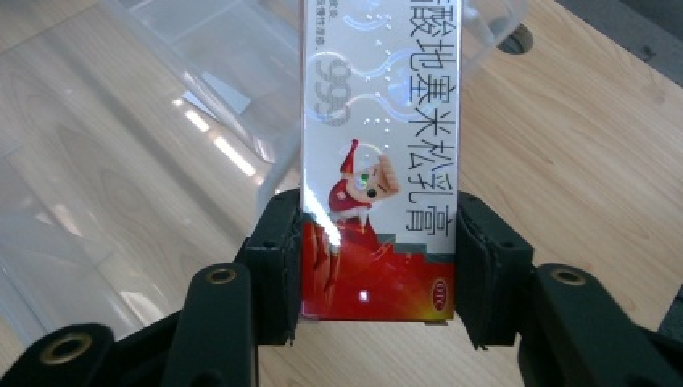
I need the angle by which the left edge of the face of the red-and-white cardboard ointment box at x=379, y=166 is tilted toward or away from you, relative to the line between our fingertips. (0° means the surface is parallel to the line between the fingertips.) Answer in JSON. {"direction": "away", "degrees": 2}
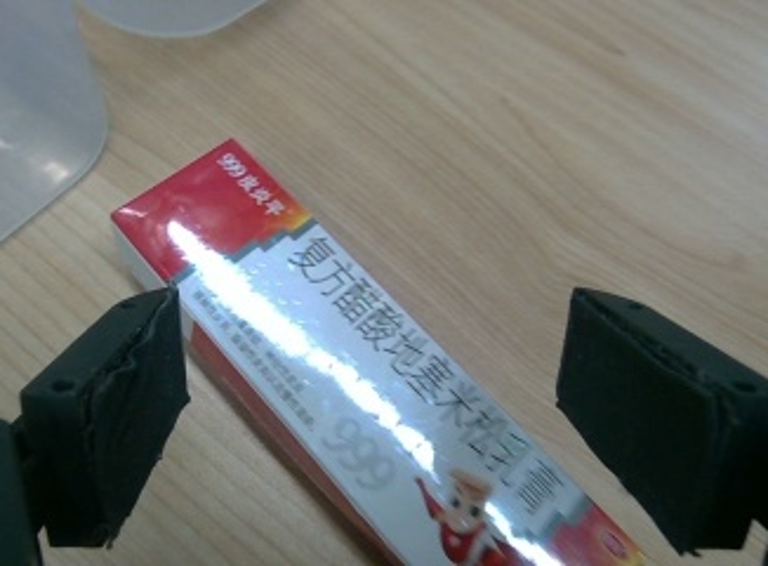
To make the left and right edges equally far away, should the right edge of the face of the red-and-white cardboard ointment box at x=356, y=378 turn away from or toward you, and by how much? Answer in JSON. {"turn": "toward", "degrees": 8}
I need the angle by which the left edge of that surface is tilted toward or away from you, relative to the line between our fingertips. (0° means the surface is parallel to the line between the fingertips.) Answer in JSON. {"direction": "toward", "degrees": 4}
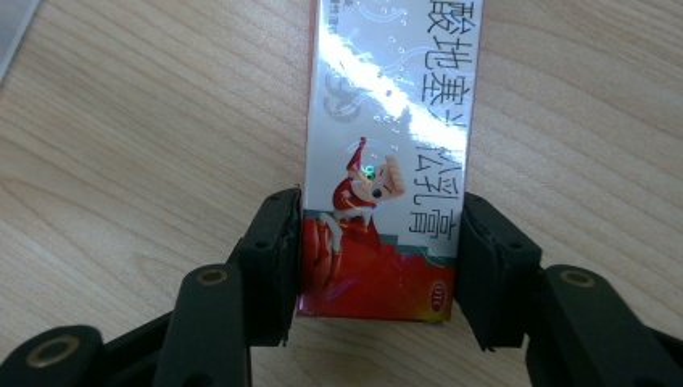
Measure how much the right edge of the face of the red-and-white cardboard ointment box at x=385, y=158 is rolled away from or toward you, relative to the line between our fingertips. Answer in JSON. {"direction": "toward", "degrees": 4}
